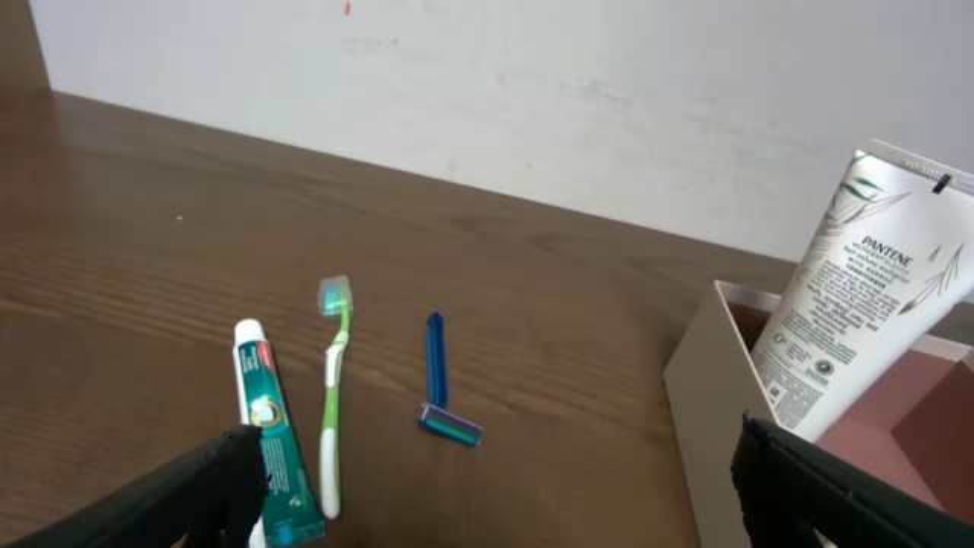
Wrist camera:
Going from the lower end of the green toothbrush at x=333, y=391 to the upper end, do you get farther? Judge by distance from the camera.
yes

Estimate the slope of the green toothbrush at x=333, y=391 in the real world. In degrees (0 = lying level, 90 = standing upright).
0°

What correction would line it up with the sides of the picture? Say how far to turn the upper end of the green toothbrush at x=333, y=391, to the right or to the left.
turn it 4° left

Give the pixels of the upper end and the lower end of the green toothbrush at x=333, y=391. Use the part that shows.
x=340, y=276 and x=325, y=519

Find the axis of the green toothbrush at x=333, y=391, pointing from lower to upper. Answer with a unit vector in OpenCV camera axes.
(-0.20, -0.57, 0.80)

